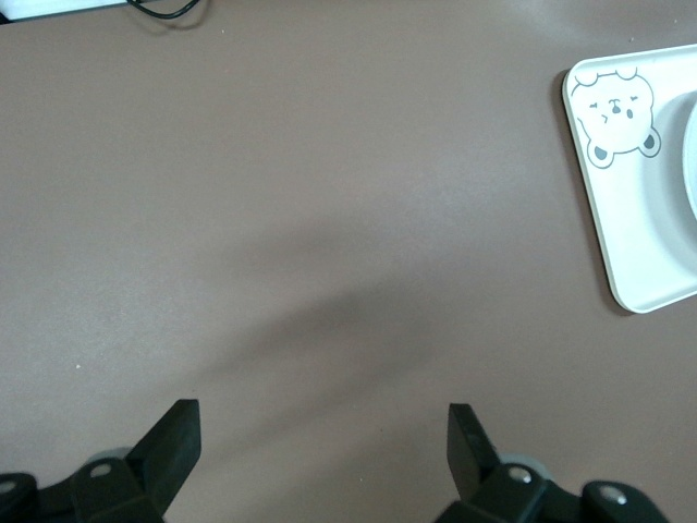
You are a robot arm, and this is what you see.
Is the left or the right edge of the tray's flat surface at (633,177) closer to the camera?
Left.
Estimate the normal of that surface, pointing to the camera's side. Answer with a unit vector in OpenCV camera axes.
[0.27, -0.06, -0.96]
